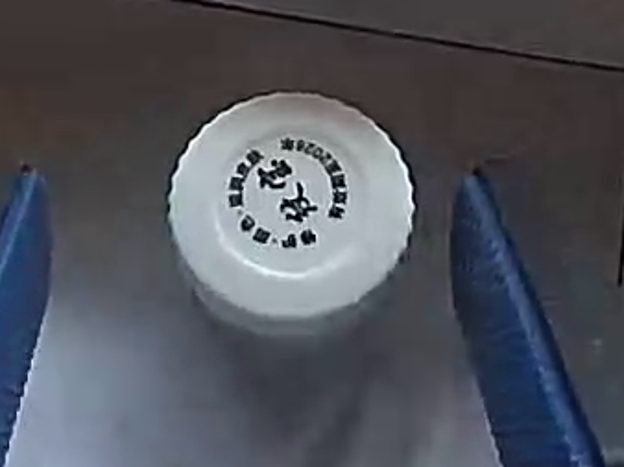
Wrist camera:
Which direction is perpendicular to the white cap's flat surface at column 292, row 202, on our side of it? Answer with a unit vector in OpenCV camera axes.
(0.00, -0.28, -0.96)
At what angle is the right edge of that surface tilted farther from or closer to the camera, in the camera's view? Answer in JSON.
{"direction": "closer", "degrees": 1}
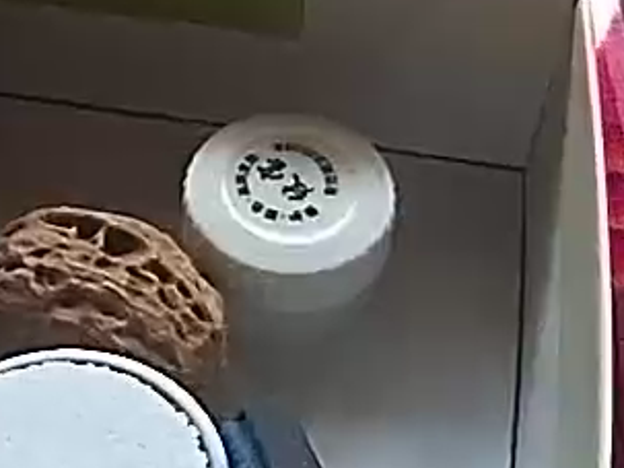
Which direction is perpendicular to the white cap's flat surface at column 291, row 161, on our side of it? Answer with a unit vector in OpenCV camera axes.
(0.10, -0.63, -0.77)
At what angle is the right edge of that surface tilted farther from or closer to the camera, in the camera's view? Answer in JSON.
{"direction": "farther", "degrees": 6}
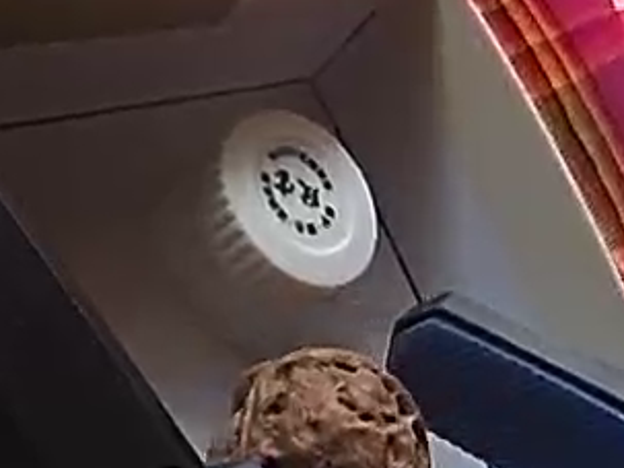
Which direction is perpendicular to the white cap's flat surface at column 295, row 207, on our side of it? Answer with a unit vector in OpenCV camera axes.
(0.58, -0.48, -0.66)
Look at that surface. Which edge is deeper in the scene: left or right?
the right edge
